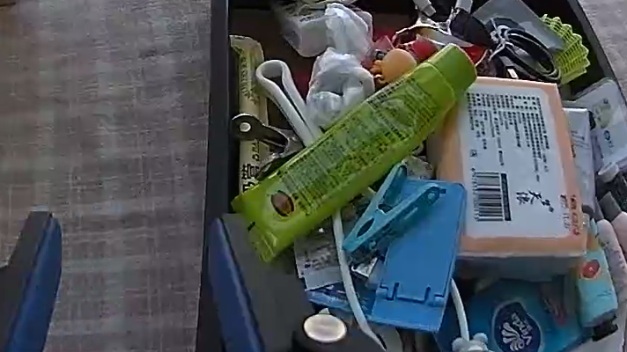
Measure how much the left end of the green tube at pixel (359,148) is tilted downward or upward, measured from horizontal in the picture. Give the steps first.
Ends: left (244,233); right (469,57)
Result: down by 38°
